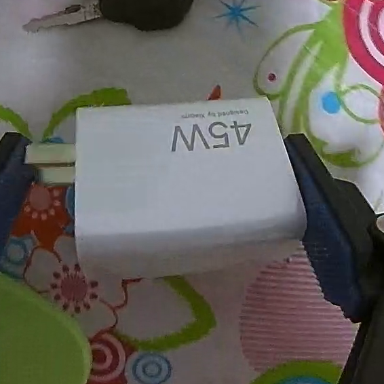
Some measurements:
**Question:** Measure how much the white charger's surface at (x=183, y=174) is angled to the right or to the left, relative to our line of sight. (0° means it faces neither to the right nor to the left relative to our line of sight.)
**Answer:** 3 degrees right

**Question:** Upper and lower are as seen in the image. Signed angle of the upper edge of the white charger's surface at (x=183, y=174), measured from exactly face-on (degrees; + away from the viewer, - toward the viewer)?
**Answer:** 17

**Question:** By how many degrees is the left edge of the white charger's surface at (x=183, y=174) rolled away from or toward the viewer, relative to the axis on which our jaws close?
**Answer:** 1 degree away

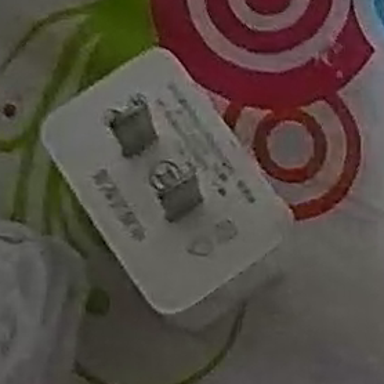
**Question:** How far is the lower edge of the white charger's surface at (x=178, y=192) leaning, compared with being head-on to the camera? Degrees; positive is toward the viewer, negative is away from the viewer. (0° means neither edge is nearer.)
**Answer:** 14

